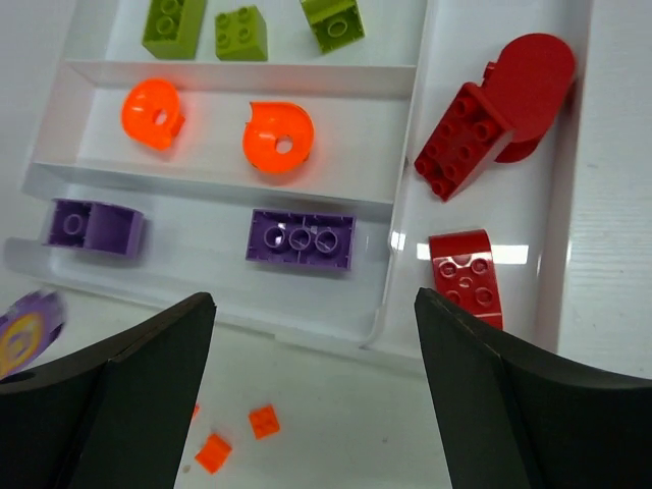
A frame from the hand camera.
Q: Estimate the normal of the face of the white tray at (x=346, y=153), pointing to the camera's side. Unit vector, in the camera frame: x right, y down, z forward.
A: (-0.24, -0.17, -0.96)
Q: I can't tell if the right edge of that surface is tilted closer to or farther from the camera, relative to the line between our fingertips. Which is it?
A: closer
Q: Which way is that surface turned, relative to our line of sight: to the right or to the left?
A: left
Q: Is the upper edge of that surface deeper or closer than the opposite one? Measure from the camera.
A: deeper
